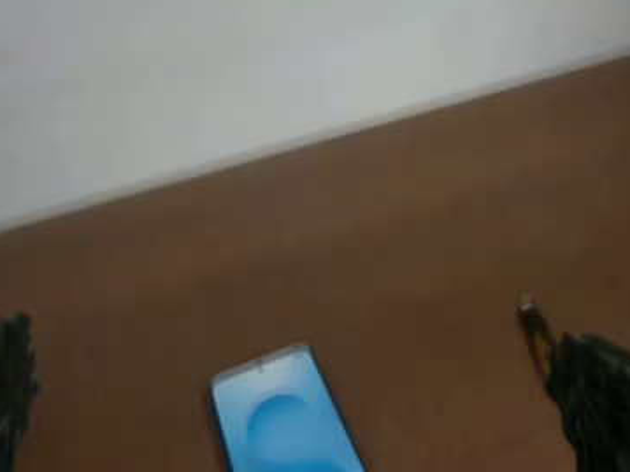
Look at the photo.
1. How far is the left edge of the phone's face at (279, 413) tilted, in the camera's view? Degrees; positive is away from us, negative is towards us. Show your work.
Normal (right, down, forward): (-0.10, -0.72, -0.69)
Result: 10
